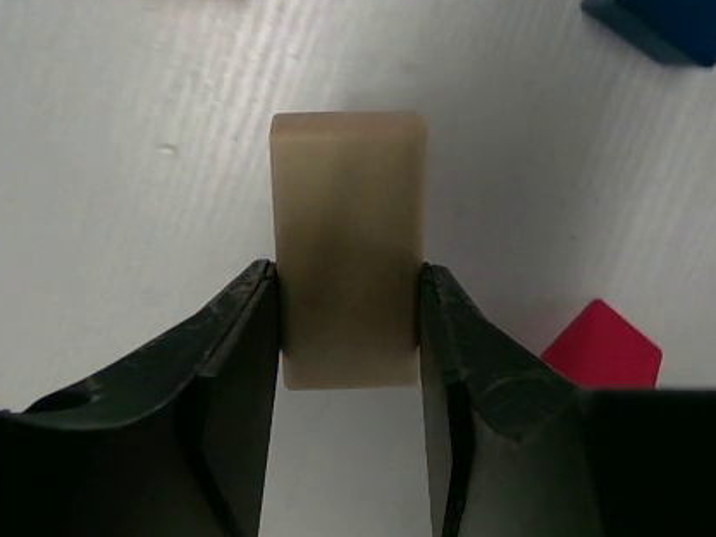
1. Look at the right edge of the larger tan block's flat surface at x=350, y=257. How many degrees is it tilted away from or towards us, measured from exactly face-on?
Towards us by 1°
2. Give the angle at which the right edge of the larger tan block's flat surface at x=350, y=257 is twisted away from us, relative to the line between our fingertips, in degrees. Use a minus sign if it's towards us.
2
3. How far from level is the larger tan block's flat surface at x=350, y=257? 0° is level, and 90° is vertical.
9°
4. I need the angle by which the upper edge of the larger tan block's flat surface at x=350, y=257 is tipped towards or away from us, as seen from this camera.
Towards us by 27°
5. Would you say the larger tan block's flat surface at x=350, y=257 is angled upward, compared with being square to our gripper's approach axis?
Yes
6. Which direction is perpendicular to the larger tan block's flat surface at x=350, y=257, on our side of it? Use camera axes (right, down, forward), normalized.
(0.00, 0.47, -0.88)
